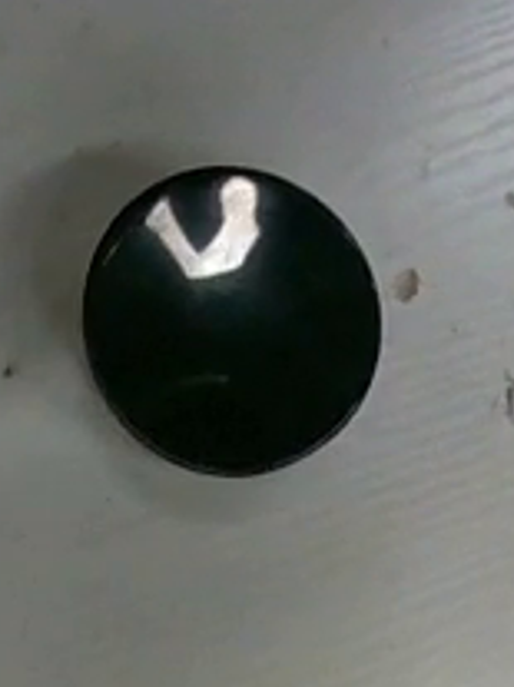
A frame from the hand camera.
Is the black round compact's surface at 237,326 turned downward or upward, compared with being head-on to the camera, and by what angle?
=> Upward by 8 deg
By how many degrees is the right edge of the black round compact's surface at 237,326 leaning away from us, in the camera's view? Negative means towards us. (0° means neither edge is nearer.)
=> 3
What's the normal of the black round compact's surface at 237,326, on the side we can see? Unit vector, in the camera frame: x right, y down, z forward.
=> (0.07, -0.12, -0.99)
